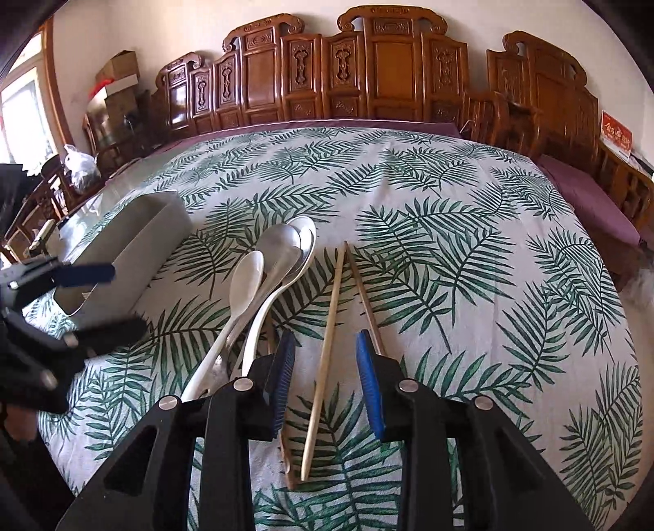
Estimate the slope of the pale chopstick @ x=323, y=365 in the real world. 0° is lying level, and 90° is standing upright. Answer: 0°
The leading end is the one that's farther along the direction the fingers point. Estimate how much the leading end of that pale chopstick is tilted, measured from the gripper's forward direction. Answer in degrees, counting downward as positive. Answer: -34
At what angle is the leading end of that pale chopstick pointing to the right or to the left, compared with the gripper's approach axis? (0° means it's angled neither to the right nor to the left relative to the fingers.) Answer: Right by 10°
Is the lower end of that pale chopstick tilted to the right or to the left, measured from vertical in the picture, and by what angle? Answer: Left by 10°
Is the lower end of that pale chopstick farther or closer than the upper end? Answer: Closer
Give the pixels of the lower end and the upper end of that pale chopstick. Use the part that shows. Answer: x=303, y=481 and x=342, y=246
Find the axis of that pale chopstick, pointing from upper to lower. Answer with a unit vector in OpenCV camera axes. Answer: [-0.14, 0.72, -0.68]
